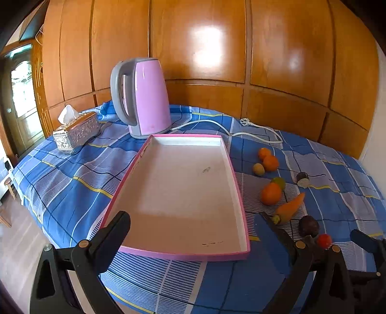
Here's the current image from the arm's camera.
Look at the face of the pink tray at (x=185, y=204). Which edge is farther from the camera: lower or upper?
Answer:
Upper.
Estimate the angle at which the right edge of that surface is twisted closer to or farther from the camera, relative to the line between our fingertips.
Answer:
Closer by 1 deg.
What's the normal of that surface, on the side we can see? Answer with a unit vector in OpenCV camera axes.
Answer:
(0.01, -0.84, -0.54)
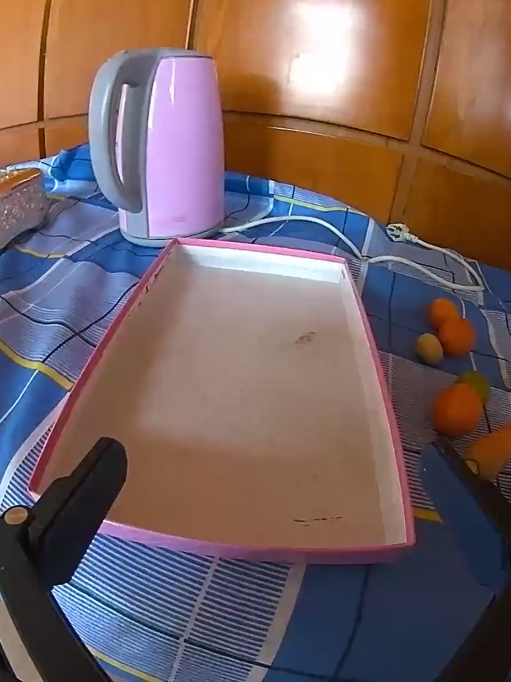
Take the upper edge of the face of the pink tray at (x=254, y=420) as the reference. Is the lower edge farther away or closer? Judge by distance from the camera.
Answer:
Closer.
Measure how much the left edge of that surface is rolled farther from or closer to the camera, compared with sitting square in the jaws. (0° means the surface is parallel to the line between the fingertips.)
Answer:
Closer by 6 deg.
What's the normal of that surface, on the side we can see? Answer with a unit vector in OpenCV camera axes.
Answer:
(0.09, -0.77, -0.63)
